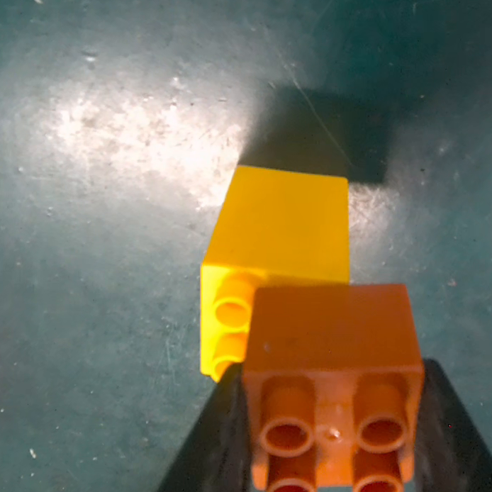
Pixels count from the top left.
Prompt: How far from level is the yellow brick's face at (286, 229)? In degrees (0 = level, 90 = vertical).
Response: 90 deg

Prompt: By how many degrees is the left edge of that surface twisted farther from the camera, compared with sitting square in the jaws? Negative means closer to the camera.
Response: -7

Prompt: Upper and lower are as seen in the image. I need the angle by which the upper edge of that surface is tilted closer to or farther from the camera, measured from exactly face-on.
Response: 53 deg farther

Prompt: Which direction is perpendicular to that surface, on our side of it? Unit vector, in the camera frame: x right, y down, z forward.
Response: [0.05, -0.77, -0.63]

